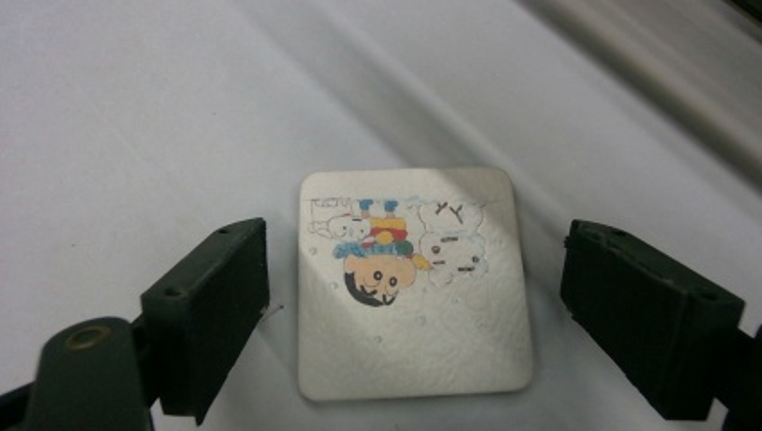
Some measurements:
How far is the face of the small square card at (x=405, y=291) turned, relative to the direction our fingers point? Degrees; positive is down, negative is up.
-33

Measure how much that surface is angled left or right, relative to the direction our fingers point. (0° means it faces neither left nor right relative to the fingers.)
Right by 2°.

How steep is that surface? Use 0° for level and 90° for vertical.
0°.

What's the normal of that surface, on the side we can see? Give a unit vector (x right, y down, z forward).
(0.03, -0.25, -0.97)

